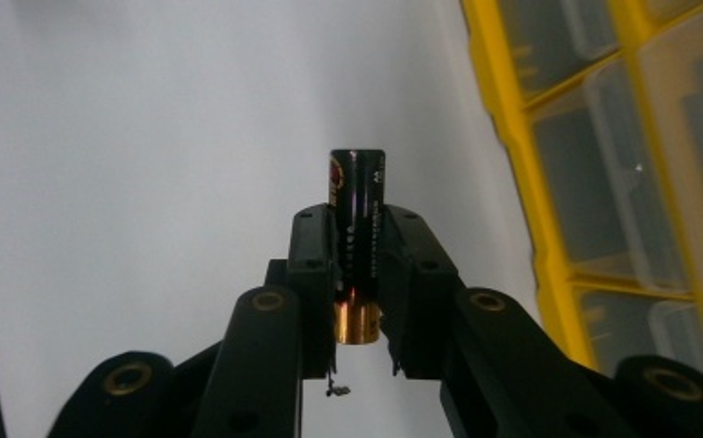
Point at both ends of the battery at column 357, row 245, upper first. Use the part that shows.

column 354, row 149 and column 359, row 344

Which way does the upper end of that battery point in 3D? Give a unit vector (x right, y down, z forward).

(-0.02, -1.00, -0.06)

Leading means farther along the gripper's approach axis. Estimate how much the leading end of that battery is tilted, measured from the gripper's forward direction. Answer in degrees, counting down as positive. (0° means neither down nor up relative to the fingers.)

-75

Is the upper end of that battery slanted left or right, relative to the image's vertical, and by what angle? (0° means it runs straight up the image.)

1° left

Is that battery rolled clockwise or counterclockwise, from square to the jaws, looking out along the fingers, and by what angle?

2° counterclockwise

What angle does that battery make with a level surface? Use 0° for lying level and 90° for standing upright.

7°

